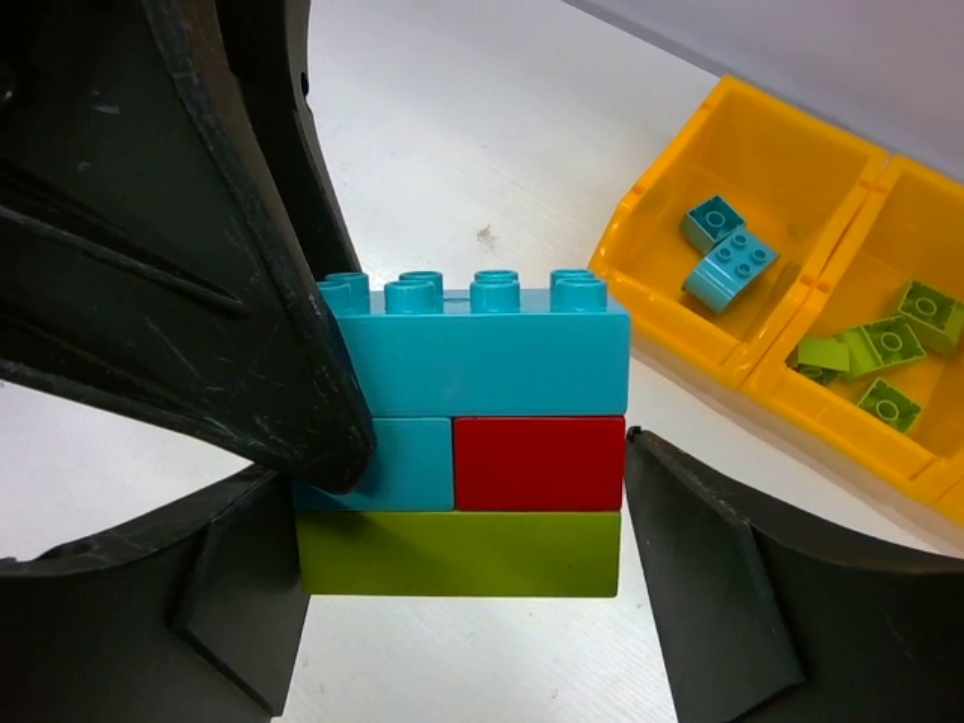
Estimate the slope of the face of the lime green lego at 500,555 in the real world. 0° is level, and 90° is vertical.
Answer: 44 degrees.
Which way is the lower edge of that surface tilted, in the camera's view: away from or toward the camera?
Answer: Away from the camera.
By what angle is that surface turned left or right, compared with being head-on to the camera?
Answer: 1 degree left.
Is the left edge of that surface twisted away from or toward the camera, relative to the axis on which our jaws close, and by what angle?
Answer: 2 degrees away from the camera.
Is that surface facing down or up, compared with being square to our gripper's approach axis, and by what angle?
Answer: 29 degrees up.
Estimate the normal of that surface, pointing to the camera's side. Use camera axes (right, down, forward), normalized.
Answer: x=-0.04, y=0.34, z=-0.94
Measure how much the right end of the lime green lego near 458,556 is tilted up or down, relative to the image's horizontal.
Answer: 0 degrees.
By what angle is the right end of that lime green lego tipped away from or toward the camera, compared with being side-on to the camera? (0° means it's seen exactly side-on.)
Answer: 6 degrees toward the camera.
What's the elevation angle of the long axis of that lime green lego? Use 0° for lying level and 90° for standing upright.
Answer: 3 degrees.
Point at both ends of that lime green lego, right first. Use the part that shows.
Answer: 621,556 and 293,555
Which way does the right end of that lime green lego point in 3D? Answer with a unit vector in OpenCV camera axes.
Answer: x=1.00, y=-0.02, z=-0.06
